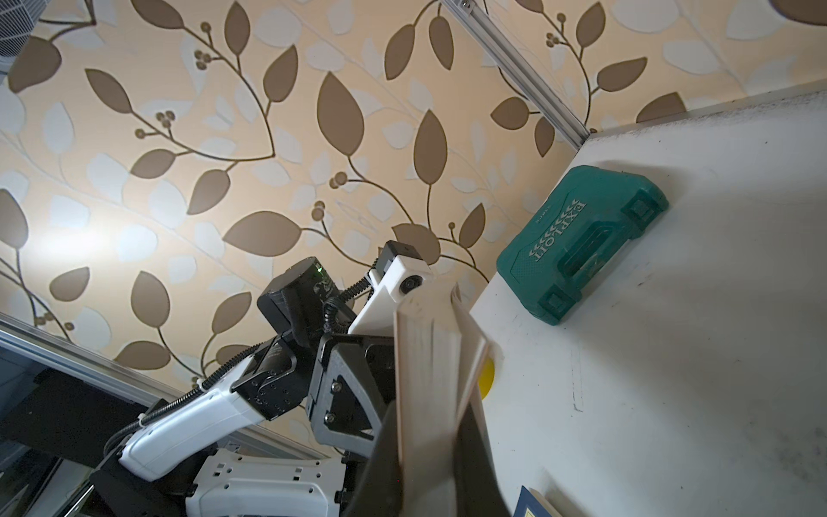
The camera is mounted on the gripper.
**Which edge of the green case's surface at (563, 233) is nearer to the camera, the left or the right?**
the right edge

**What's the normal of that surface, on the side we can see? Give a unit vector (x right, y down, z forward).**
(-0.81, -0.52, -0.28)

